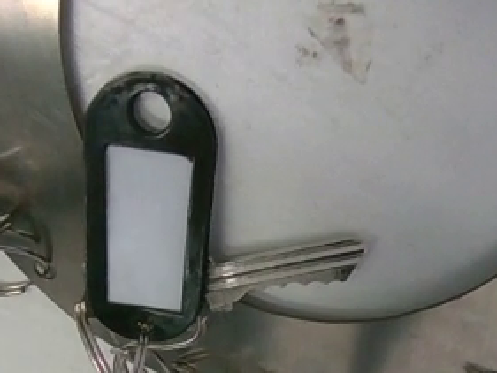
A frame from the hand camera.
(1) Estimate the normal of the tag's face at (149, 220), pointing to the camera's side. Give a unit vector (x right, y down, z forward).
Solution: x=-0.05, y=0.35, z=-0.93
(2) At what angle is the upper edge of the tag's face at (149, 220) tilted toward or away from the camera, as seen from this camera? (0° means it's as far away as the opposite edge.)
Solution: toward the camera by 24°
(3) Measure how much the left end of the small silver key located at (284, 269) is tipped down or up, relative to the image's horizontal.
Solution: down by 11°
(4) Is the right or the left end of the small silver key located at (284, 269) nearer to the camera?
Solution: the right end
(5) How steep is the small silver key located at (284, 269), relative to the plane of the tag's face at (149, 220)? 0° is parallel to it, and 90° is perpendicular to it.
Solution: 4°
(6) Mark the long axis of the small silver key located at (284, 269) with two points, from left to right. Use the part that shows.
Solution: (203, 284) and (366, 253)
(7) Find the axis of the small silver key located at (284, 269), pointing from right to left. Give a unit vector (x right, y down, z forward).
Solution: x=-0.96, y=0.21, z=0.21
